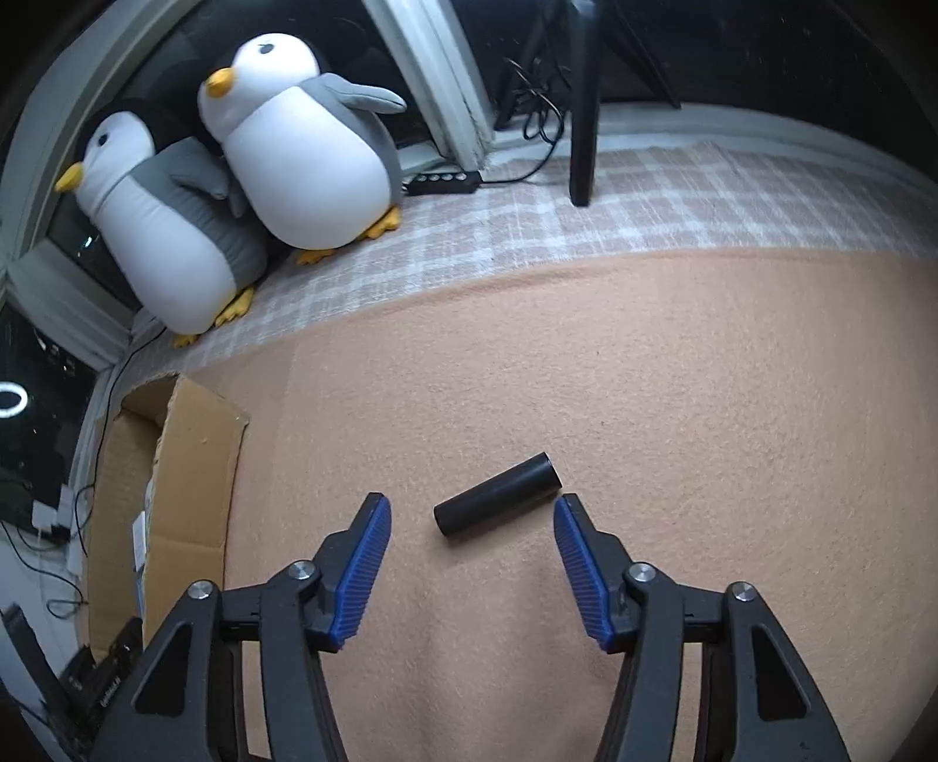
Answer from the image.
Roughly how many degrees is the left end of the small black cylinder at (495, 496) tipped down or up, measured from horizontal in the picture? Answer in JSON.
{"direction": "down", "degrees": 24}
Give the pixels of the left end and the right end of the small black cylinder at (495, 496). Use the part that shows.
(436, 522) and (554, 469)
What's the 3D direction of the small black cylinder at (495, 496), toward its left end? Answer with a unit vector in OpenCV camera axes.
[-0.89, 0.44, 0.06]
